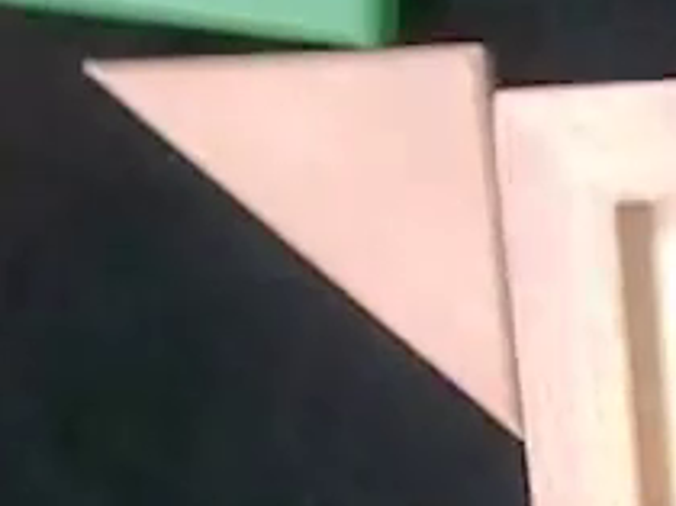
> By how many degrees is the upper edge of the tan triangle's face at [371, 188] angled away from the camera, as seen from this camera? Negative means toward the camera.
-8
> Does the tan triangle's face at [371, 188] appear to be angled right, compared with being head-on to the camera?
no
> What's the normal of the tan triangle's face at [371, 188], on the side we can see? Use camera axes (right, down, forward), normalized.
x=-0.34, y=0.17, z=-0.93
